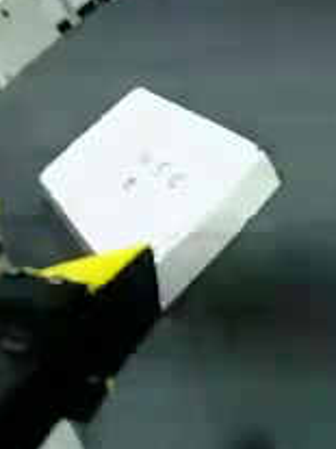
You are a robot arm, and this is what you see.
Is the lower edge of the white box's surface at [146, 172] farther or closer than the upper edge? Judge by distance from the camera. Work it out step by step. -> Normal (right, down, forward): x=-0.49, y=-0.56, z=-0.67
Result: closer
